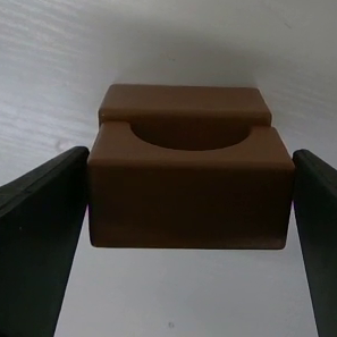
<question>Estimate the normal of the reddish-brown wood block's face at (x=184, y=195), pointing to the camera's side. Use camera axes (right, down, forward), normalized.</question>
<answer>[-0.02, 0.45, -0.89]</answer>
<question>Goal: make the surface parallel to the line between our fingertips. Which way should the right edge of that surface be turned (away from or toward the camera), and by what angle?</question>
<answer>turn it 4° toward the camera</answer>
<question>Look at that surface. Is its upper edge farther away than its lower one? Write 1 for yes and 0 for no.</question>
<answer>0</answer>
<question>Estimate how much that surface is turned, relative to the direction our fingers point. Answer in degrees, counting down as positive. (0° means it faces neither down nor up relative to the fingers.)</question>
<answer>-32</answer>
